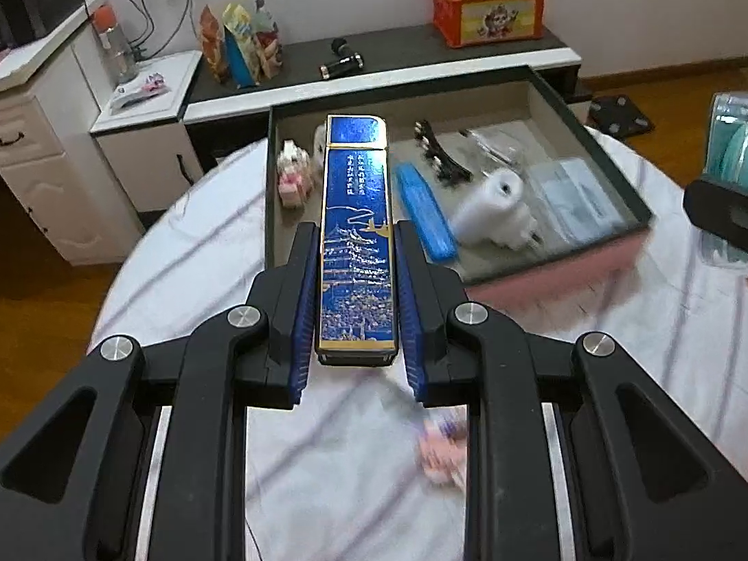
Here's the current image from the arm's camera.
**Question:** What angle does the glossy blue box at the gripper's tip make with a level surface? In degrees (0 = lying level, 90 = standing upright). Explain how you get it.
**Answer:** Ends: lower (362, 365); upper (354, 115)
Axis, upper to lower (right, down, forward): (0.05, 0.93, -0.36)
Up: (-0.07, -0.53, -0.85)
Result: 11°.

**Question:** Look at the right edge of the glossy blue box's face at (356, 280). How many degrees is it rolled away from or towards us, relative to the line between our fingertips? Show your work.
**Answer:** Normal (right, down, forward): (0.01, -0.35, -0.94)
Line between the fingertips: (1.00, -0.01, 0.07)
Result: 3° towards.

